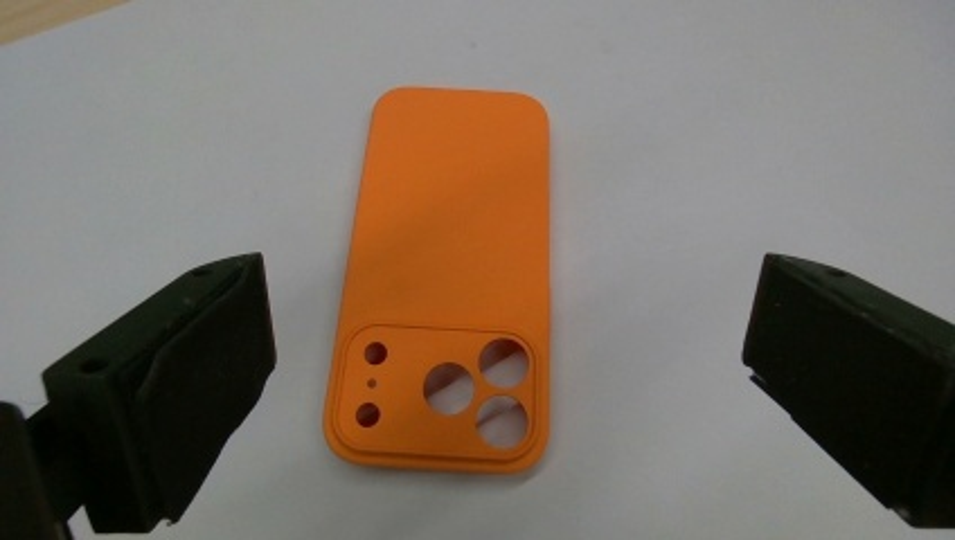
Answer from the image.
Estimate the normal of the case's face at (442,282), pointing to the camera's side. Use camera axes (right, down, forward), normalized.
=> [0.02, -0.38, -0.92]
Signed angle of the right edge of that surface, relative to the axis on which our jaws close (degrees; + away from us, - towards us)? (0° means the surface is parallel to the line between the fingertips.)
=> 1
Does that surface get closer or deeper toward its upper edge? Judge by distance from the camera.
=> deeper
